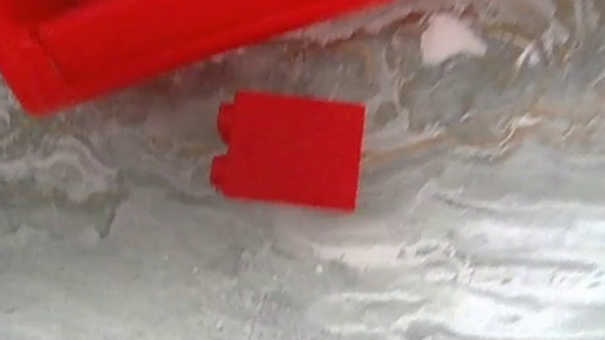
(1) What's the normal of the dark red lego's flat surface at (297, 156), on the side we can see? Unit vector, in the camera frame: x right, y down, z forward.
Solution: [0.01, -0.05, -1.00]
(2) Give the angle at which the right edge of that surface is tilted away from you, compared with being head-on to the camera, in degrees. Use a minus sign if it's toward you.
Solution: 0
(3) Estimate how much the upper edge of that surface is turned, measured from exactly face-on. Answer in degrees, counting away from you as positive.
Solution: 4
